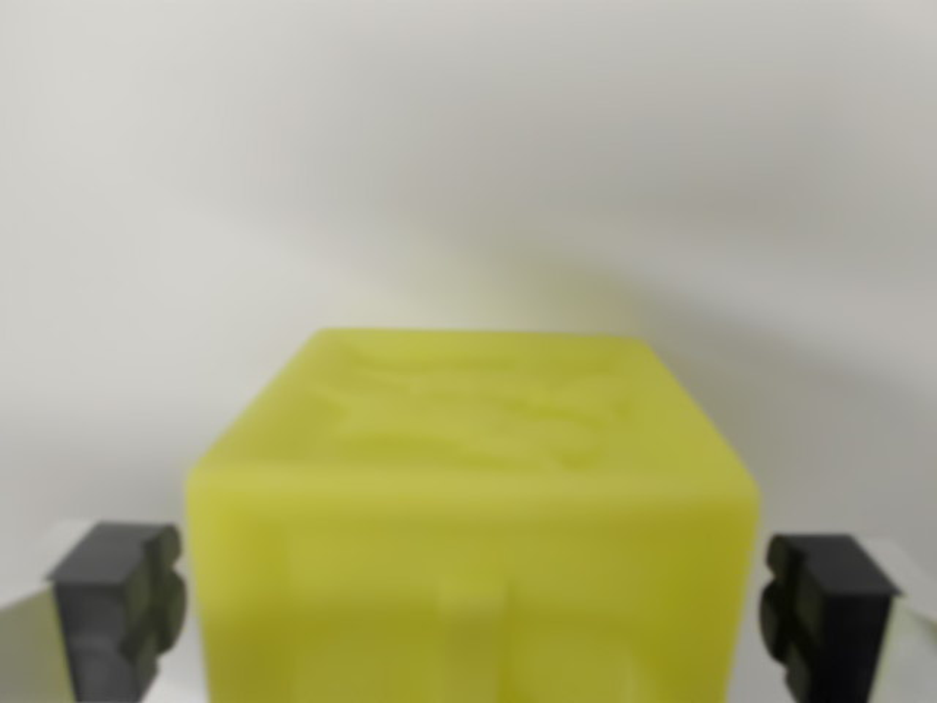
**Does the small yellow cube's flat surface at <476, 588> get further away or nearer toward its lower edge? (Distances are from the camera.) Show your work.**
Normal (right, down, forward): [-0.01, 0.30, -0.95]
Result: Further away

